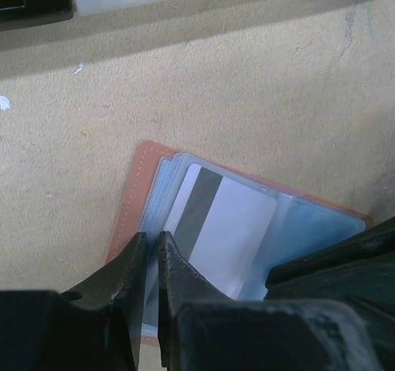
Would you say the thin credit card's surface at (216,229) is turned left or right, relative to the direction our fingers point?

Right.

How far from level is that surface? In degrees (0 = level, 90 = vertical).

4°.

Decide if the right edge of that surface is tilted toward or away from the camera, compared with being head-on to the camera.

Away.

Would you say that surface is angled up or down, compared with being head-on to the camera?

Down.

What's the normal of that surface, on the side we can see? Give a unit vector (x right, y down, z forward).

(0.34, 0.09, -0.94)

